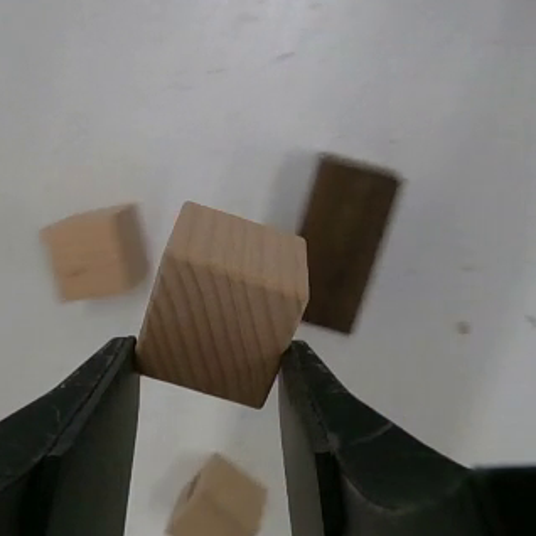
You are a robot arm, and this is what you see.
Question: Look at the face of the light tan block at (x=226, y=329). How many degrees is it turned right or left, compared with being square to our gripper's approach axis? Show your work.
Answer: Normal (right, down, forward): [-0.03, 0.40, -0.91]
Fingers: [-0.04, -0.76, 0.65]
Result: Left by 5 degrees.

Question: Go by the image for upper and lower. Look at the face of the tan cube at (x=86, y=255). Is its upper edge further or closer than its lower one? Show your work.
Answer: Normal (right, down, forward): [-0.08, 0.24, -0.97]
Result: Closer.

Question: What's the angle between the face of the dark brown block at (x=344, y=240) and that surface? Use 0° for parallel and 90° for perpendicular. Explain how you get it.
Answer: Normal (right, down, forward): [-0.09, 0.24, -0.97]
Other normal: [-0.08, 0.24, -0.97]
Result: 1 degree.

